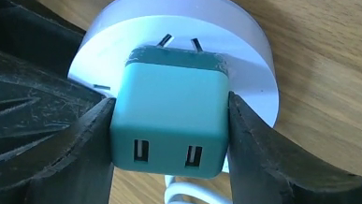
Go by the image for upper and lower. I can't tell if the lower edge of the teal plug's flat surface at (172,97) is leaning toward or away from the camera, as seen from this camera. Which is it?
toward the camera
